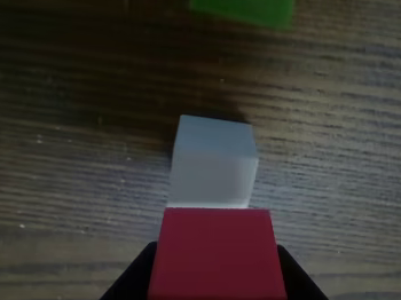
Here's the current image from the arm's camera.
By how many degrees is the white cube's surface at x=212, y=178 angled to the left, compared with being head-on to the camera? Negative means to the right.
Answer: 3
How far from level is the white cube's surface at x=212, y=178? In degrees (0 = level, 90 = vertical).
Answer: 4°
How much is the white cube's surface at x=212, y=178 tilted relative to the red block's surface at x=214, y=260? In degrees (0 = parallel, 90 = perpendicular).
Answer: 81°
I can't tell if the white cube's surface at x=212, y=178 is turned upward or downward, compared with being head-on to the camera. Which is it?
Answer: down
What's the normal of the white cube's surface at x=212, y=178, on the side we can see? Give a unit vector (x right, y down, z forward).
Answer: [-0.08, 0.40, -0.91]
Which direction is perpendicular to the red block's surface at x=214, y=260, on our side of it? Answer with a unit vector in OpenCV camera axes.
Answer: [0.02, -0.84, -0.54]
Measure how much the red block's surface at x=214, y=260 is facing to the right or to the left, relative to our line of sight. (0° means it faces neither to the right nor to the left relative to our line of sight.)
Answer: right by 3°
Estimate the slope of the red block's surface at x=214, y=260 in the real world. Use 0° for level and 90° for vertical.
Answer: 84°
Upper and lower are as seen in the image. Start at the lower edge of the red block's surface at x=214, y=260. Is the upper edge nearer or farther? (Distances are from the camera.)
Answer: farther
